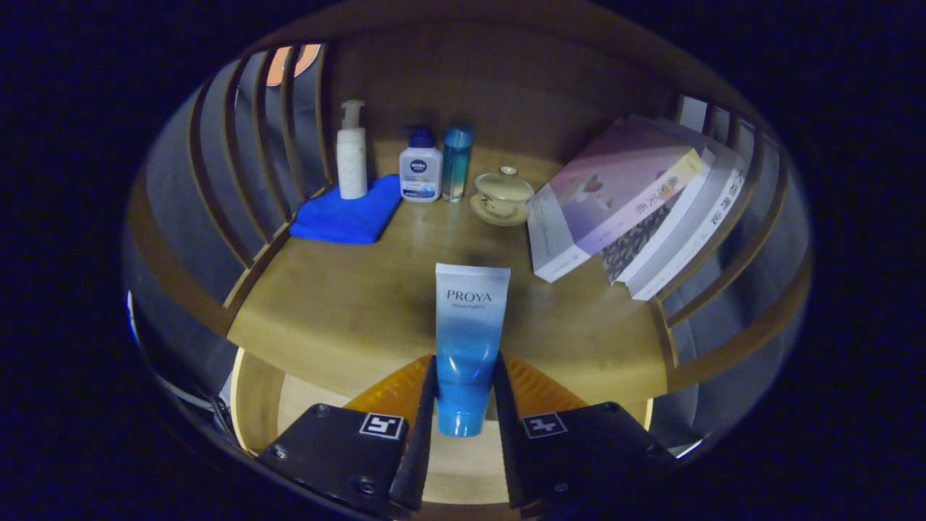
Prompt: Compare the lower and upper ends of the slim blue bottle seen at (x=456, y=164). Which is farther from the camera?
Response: The lower end.

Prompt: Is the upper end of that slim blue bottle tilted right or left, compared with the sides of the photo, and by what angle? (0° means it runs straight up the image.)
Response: Right by 5°.

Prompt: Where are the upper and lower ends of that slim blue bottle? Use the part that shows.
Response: (x=459, y=125) and (x=453, y=202)

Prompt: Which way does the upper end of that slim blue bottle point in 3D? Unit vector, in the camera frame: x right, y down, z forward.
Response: [0.07, -0.64, -0.77]

